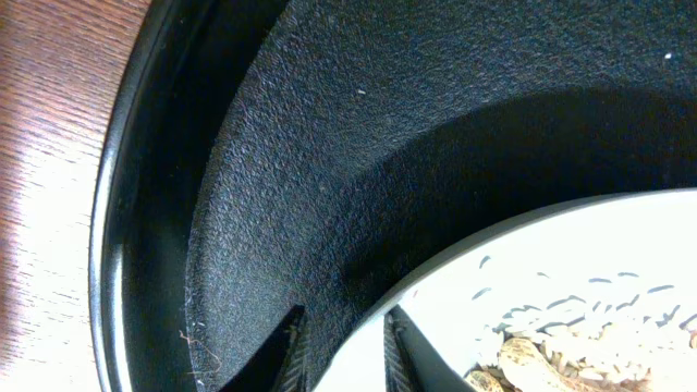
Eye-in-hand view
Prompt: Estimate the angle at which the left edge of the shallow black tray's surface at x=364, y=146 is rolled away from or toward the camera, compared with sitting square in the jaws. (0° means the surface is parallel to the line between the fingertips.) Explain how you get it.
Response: Normal (right, down, forward): [-0.01, 0.29, -0.96]
Line between the fingertips: [1.00, 0.01, 0.00]
Result: 0°

